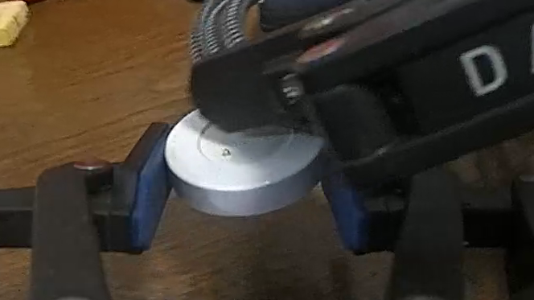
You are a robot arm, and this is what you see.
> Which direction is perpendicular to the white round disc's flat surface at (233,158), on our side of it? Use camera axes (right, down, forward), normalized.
x=-0.08, y=-0.76, z=-0.64
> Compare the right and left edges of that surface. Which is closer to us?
Right.
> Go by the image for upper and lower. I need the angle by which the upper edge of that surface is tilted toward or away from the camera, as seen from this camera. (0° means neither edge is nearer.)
49° away.
